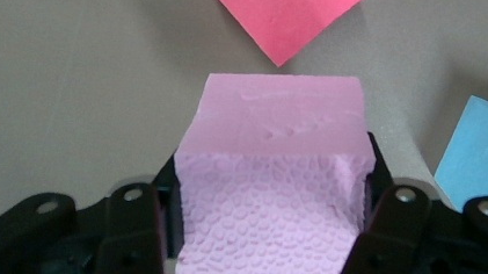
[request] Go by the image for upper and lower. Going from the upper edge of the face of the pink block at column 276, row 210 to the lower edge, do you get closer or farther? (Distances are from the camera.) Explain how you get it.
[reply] Normal (right, down, forward): x=-0.07, y=0.46, z=-0.89
Result: farther
